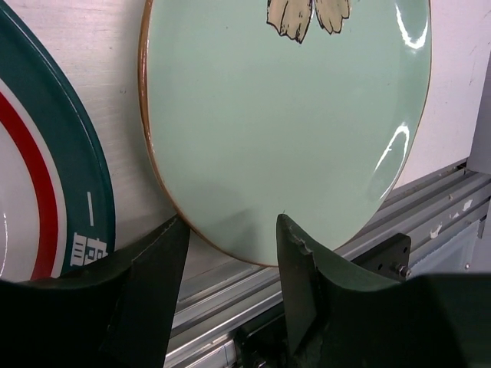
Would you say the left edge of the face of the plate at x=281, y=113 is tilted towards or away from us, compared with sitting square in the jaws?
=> towards us
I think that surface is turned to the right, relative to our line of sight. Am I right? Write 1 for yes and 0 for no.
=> 1
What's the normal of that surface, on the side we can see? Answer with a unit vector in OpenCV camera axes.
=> [0.56, 0.21, -0.80]
